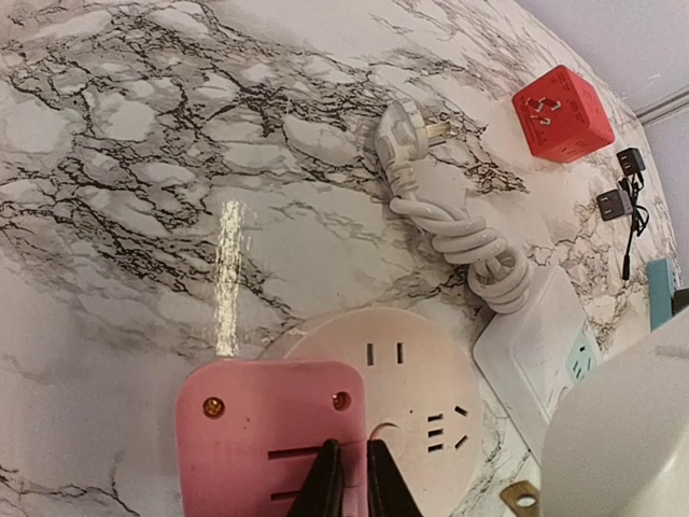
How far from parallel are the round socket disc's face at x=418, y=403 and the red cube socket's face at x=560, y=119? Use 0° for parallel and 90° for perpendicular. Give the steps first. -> Normal (right, down, forward): (0.45, -0.22, -0.87)
Other normal: (-0.87, 0.13, -0.47)
Result: 89°
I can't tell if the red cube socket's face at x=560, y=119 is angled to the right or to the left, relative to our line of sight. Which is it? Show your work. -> Normal (right, down, forward): (-0.87, 0.13, -0.47)
Result: to the left
